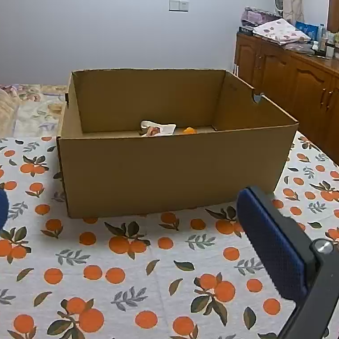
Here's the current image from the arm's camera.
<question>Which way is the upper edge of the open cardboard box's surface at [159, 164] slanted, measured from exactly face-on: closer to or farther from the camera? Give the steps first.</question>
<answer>Normal (right, down, forward): x=0.25, y=0.64, z=-0.72
Result: closer</answer>
